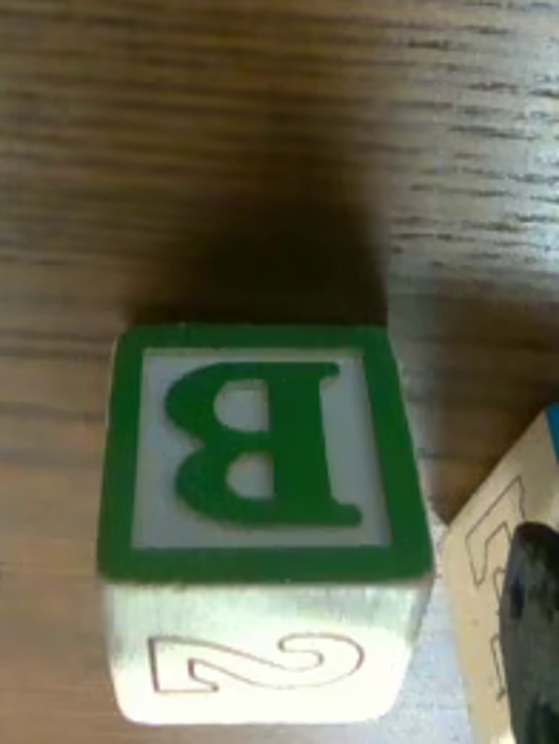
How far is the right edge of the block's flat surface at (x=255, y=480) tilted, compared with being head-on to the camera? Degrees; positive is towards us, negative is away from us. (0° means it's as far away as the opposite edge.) -3
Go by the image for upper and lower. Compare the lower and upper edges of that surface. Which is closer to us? the lower edge
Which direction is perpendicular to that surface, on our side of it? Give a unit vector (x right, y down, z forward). x=0.06, y=-0.59, z=-0.80
